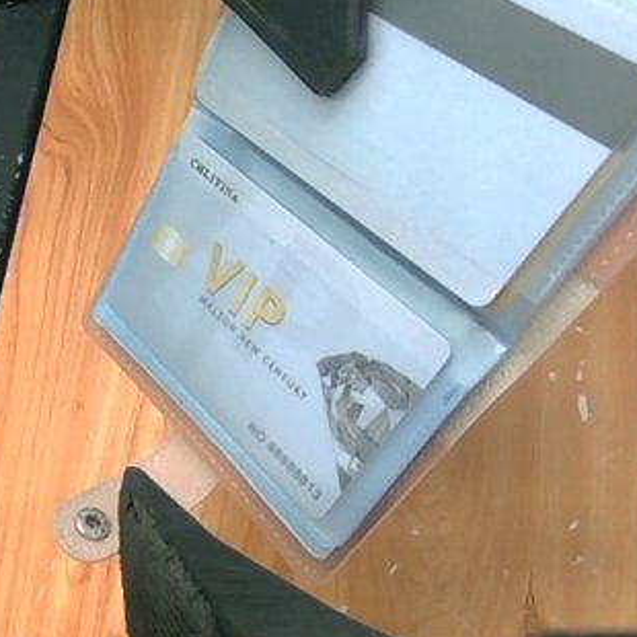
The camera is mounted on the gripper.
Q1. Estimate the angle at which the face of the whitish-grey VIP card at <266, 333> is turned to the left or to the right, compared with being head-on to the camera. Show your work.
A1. Normal (right, down, forward): (-0.56, 0.07, -0.83)
Result: To the left by 37°

